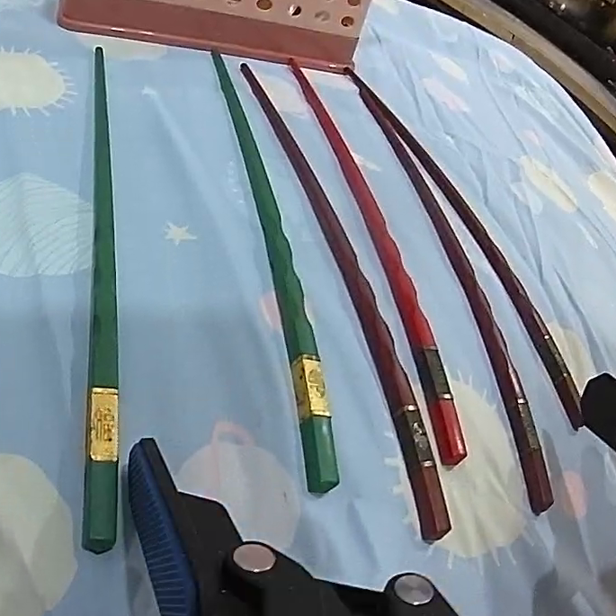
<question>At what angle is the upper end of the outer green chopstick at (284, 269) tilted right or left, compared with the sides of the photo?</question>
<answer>14 degrees left</answer>
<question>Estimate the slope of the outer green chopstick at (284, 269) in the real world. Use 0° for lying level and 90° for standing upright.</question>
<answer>0 degrees</answer>
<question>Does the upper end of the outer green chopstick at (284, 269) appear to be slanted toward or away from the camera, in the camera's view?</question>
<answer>away</answer>
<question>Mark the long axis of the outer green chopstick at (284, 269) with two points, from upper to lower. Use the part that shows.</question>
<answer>(214, 52) and (325, 492)</answer>
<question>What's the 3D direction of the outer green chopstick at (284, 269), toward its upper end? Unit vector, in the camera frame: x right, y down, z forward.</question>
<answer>x=-0.20, y=-0.77, z=0.60</answer>
